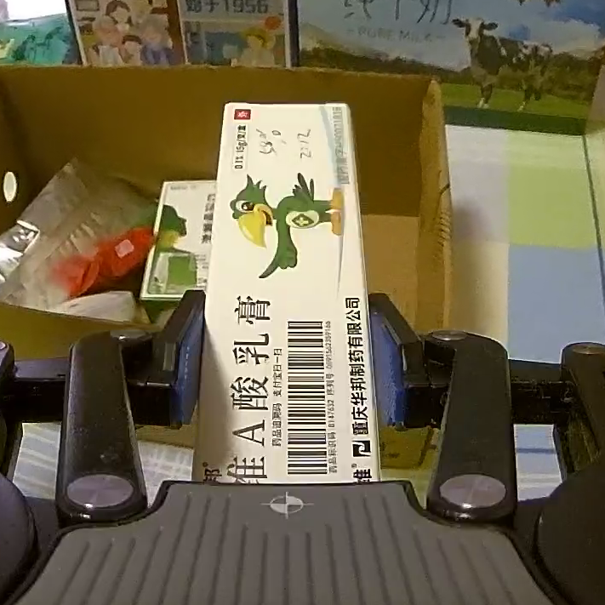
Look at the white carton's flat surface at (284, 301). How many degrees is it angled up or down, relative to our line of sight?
up by 31 degrees
